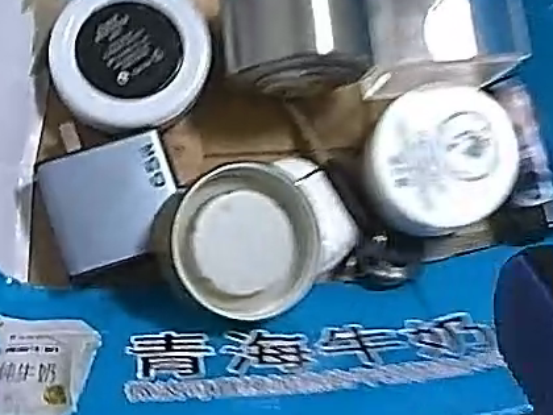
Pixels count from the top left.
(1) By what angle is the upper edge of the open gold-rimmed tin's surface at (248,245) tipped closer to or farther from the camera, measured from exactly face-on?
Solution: 6° farther
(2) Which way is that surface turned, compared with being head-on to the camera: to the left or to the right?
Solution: right
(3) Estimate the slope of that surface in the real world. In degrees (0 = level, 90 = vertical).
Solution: 8°
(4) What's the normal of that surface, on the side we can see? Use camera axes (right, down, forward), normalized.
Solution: x=0.31, y=-0.14, z=-0.94
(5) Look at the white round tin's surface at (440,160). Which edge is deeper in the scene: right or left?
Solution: right
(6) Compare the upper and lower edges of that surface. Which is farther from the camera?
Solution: upper
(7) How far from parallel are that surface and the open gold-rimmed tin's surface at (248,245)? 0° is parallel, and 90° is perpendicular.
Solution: 13°
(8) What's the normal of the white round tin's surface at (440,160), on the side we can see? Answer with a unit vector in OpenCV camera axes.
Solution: x=0.10, y=-0.17, z=-0.98
